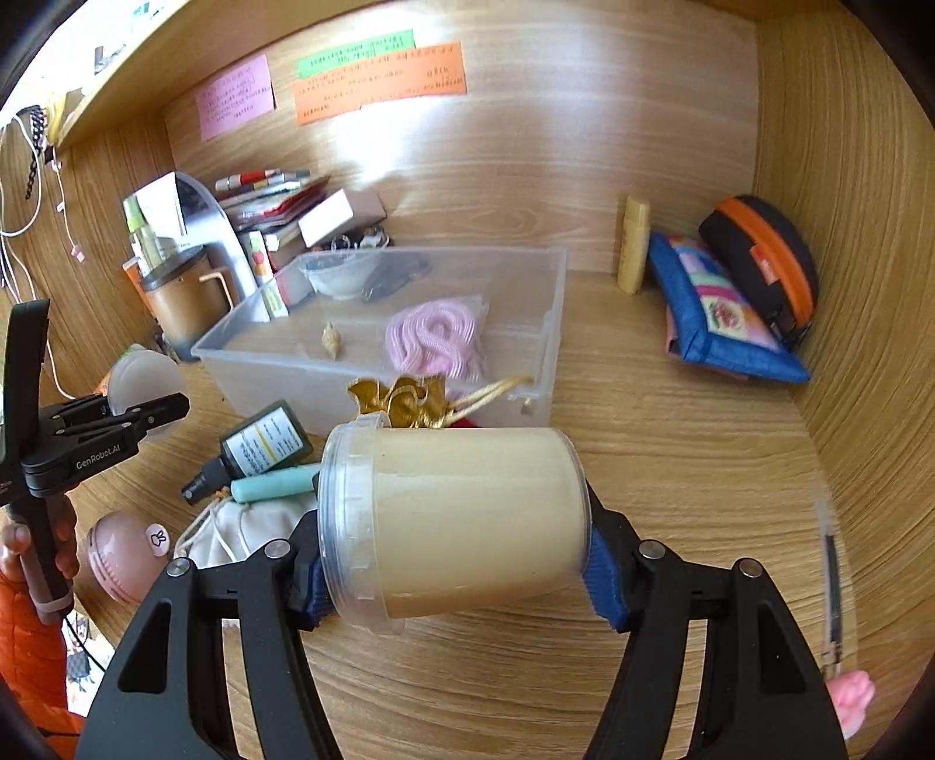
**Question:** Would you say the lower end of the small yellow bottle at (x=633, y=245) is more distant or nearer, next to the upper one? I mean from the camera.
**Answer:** More distant.

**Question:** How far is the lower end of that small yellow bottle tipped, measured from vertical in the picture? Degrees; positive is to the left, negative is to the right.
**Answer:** 7

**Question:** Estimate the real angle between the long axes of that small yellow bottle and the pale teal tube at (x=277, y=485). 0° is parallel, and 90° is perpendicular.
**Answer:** 60°.

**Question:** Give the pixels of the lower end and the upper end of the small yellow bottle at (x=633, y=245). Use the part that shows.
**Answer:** (x=626, y=294) and (x=638, y=196)

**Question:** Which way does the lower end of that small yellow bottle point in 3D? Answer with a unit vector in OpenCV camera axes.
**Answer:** x=0.10, y=0.73, z=0.68

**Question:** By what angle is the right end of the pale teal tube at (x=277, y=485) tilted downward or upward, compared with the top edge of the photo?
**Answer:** Up by 13°.

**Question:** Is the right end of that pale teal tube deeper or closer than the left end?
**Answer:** Deeper.

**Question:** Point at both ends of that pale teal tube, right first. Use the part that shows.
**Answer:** (x=323, y=474) and (x=231, y=495)

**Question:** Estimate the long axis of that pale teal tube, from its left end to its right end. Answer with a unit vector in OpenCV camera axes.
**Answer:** x=0.69, y=-0.08, z=0.72

